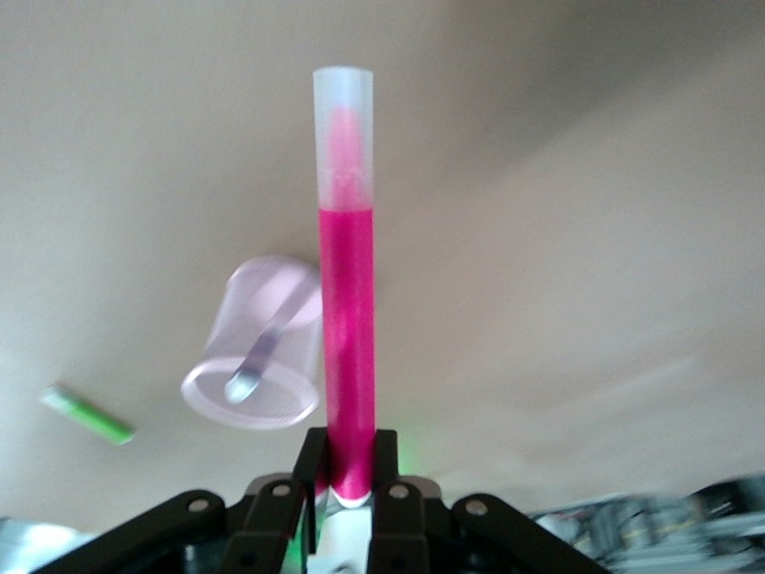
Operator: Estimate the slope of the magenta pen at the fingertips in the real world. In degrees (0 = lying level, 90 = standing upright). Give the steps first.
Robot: Ends: upper (342,67); lower (353,507)
Axis, lower to upper (right, down, forward): [0.00, -0.97, -0.24]
Up: [-0.05, 0.74, -0.67]
Result: 34°.
